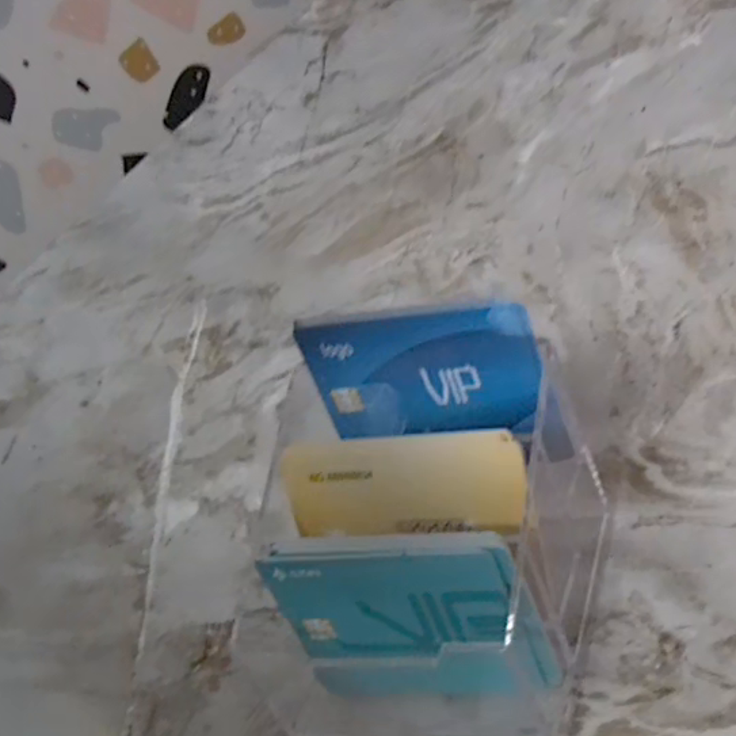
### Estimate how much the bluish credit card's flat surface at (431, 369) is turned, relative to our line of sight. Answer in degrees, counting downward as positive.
29

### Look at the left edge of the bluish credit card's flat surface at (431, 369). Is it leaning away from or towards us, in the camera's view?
Away from us.

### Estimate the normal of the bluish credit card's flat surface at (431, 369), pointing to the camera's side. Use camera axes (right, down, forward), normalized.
x=-0.49, y=0.44, z=-0.76

